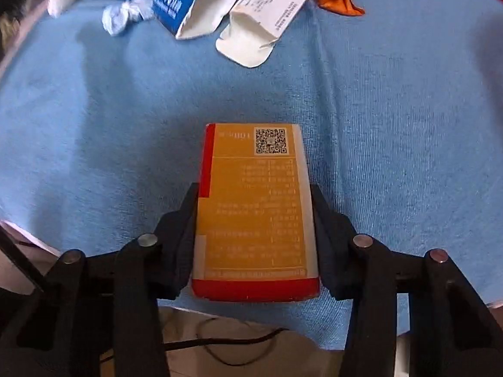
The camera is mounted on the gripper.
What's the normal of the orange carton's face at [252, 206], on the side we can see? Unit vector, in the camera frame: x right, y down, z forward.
x=-0.01, y=-0.44, z=-0.90
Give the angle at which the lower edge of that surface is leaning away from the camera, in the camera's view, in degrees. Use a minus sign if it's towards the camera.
-22
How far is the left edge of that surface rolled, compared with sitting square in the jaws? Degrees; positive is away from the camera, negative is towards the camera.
1
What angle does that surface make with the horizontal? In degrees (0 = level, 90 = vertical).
14 degrees
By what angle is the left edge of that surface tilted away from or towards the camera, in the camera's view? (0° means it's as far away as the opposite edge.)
0 degrees
